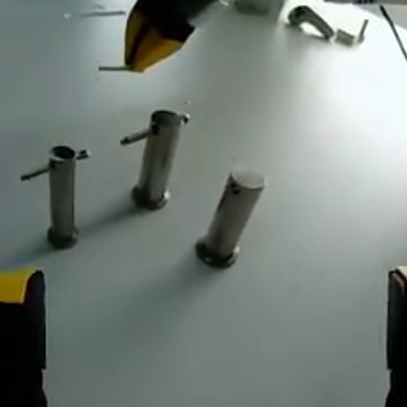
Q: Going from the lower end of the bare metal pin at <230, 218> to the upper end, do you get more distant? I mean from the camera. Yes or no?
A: No
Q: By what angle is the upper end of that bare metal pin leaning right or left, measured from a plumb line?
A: 1 deg left
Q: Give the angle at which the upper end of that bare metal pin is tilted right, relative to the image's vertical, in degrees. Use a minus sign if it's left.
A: 22
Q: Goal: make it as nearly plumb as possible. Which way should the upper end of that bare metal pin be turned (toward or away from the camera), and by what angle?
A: Turn it 1 deg away from the camera
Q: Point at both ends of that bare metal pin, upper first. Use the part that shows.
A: <249, 170> and <210, 266>
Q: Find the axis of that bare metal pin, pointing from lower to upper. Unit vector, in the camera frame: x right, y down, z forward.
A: (0.23, -0.70, -0.68)
